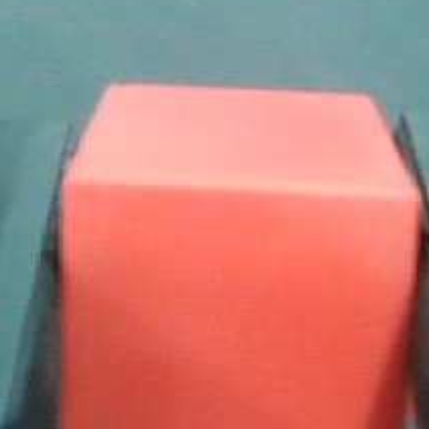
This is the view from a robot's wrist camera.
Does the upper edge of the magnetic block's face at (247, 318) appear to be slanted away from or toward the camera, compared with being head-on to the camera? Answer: toward
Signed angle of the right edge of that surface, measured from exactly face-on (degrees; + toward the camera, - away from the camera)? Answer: 1
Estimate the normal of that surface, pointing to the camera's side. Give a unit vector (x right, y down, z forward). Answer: (-0.05, 0.44, -0.90)
